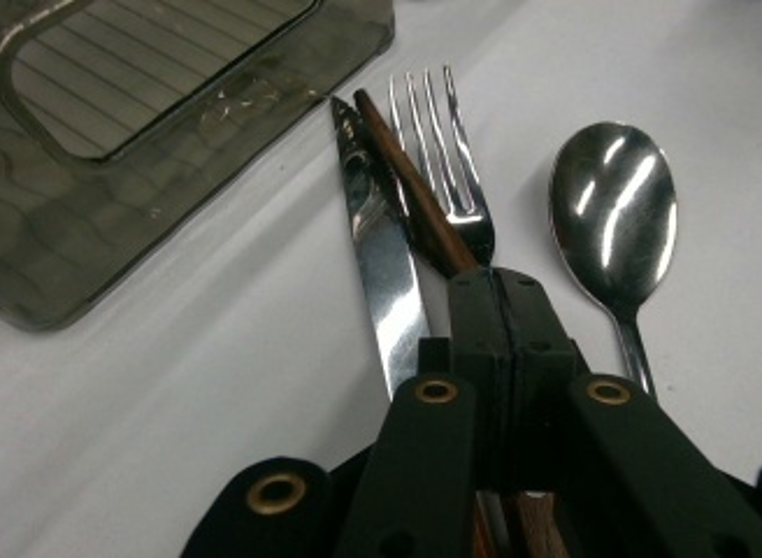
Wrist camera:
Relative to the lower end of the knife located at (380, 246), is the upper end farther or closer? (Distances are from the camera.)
farther
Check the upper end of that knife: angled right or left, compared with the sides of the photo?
left
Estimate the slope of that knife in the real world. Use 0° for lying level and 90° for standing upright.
1°
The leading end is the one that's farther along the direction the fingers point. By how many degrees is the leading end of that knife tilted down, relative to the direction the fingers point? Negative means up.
-43
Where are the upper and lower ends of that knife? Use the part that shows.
(344, 96) and (414, 388)
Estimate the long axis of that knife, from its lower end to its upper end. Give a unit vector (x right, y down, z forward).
x=-0.20, y=-0.85, z=0.48
